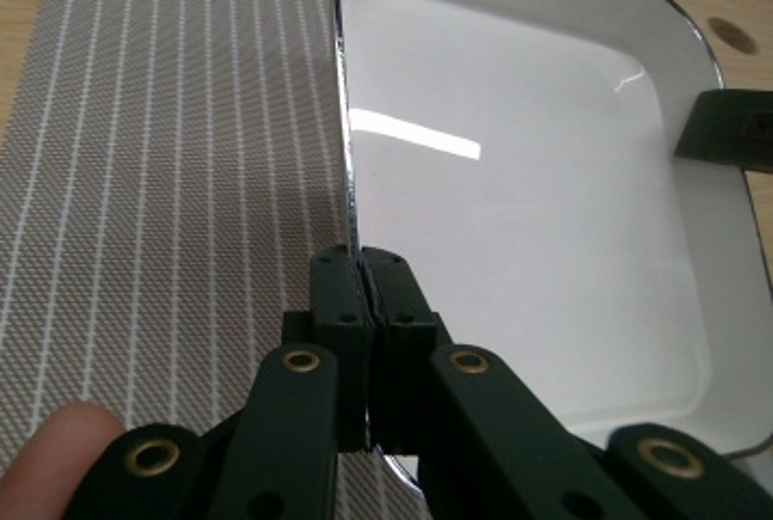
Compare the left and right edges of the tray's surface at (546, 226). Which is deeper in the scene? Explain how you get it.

Normal (right, down, forward): x=0.35, y=-0.25, z=-0.90
Result: Right.

